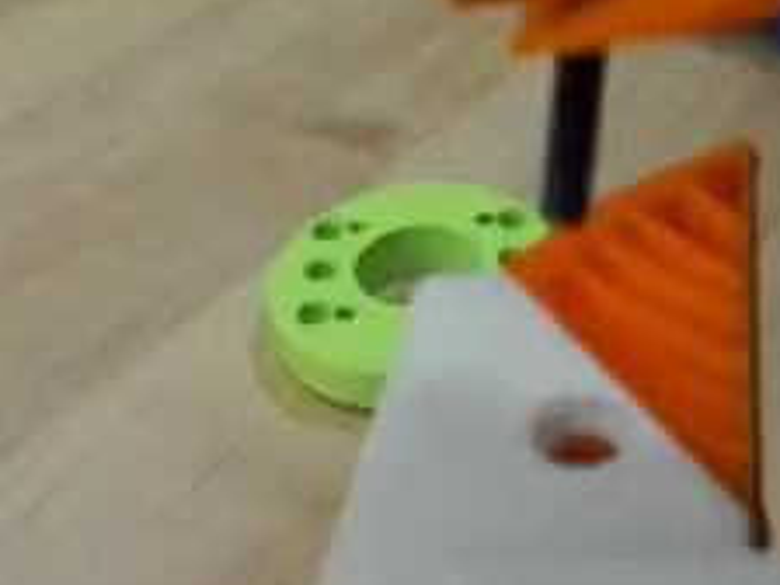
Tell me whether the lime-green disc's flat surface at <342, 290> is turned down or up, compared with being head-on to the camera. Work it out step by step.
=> Normal (right, down, forward): (-0.11, -0.74, -0.66)
Result: up
